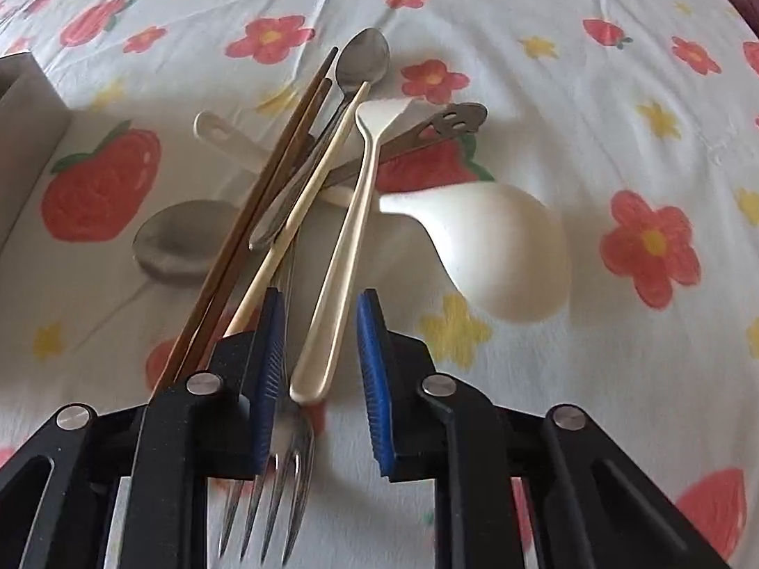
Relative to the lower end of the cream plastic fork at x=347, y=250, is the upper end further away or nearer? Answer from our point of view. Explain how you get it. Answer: Ends: upper x=384, y=93; lower x=306, y=406
Axis, lower to upper (right, down, forward): x=0.21, y=-0.96, z=0.19
Result: Further away.
